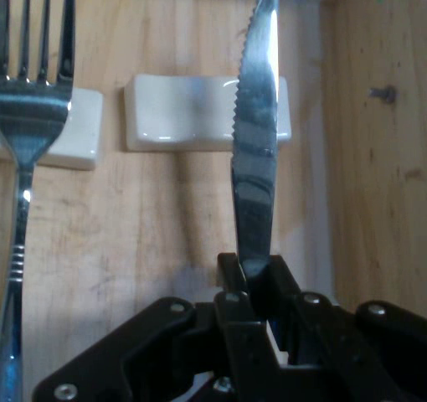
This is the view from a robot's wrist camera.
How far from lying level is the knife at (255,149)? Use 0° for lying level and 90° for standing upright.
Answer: 20 degrees
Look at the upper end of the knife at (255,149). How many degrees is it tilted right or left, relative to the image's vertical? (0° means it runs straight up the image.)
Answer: right by 2 degrees
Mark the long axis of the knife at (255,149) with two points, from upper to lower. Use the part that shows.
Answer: (261,0) and (251,289)
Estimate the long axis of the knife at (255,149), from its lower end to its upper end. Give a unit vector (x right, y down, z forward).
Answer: (0.02, -0.99, -0.14)
